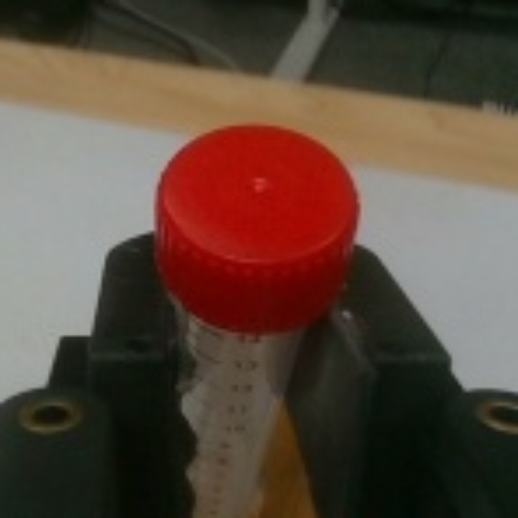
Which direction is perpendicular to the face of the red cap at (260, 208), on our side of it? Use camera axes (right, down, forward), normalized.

x=0.13, y=-0.66, z=-0.74

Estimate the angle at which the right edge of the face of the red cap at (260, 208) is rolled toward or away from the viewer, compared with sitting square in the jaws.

Away from the viewer by 1°

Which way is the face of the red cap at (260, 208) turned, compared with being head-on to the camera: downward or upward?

Upward

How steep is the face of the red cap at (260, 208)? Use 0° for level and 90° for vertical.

6°

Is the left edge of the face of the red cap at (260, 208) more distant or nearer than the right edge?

Nearer

